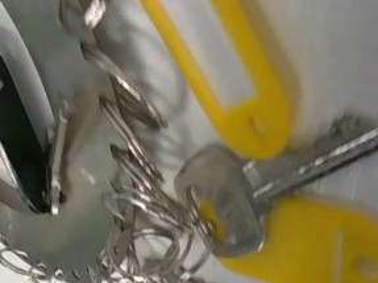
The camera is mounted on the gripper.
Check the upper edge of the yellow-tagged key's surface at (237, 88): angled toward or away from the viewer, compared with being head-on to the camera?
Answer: Toward.
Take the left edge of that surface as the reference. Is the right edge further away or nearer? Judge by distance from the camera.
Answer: Nearer.
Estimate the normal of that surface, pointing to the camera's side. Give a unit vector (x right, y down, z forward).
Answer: (-0.62, 0.45, -0.64)
